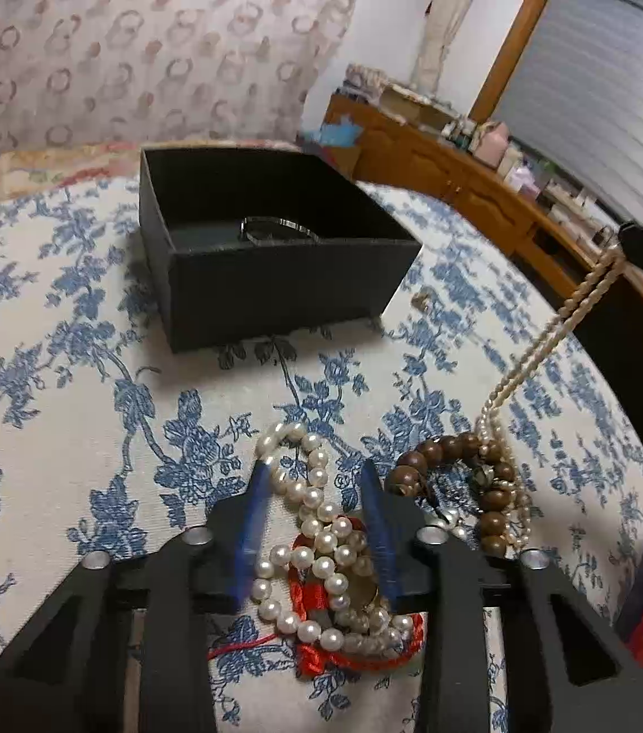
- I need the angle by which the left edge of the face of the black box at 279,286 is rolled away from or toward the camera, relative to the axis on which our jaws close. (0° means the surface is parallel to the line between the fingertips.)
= 27 degrees toward the camera
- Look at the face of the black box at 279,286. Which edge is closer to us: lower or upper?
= the upper edge
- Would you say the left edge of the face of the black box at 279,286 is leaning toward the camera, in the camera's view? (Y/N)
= Y
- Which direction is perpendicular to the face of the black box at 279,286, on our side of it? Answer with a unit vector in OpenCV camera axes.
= x=0.46, y=0.78, z=-0.43
